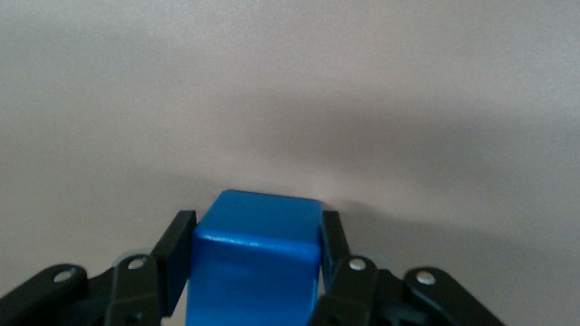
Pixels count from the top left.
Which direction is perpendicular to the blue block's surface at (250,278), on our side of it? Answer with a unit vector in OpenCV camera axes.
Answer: x=-0.06, y=0.27, z=-0.96
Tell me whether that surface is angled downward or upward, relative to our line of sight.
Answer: Downward
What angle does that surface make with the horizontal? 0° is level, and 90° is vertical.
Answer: 2 degrees
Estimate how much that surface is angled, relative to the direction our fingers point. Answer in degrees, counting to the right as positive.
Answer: -5
